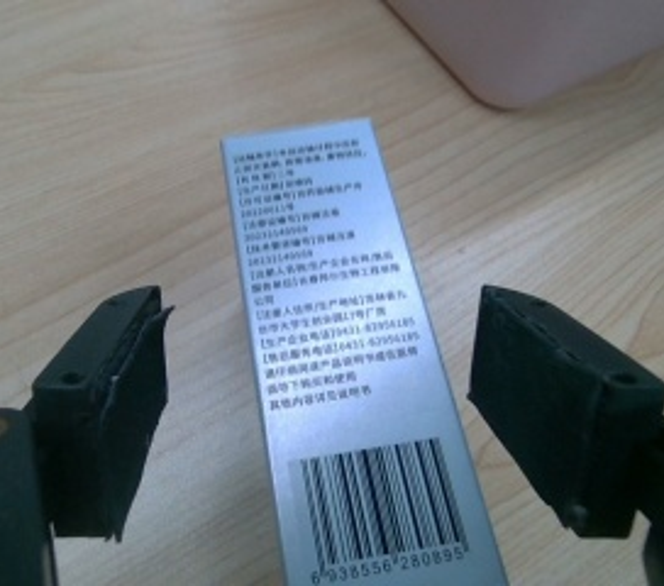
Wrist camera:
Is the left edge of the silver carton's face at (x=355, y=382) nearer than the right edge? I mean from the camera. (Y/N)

Y

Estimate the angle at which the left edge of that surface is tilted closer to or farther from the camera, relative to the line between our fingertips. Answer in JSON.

{"direction": "farther", "degrees": 1}

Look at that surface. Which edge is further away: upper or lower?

The upper edge.

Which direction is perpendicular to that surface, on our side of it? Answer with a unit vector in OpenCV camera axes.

(0.10, -0.40, -0.91)

